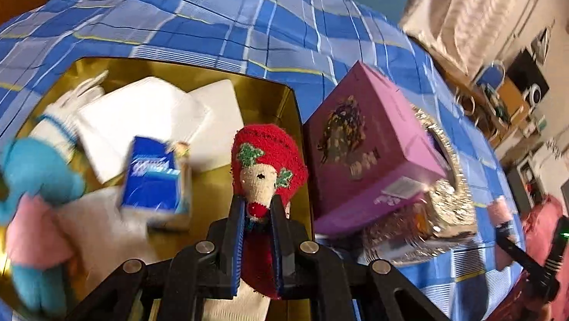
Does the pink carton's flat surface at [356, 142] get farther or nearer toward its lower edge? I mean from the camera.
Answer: nearer
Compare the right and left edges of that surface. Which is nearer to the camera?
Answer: right
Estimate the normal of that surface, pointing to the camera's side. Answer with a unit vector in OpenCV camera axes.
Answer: [-0.87, -0.24, -0.44]
